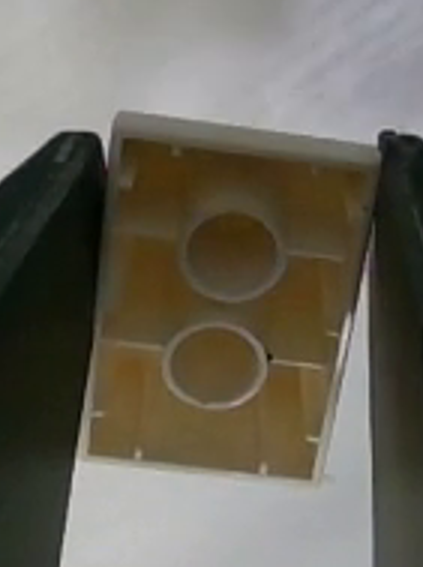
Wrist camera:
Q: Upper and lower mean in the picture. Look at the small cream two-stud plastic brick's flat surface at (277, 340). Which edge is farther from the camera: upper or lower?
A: lower
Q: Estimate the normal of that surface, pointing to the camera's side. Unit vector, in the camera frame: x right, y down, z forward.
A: [-0.04, 0.40, -0.92]
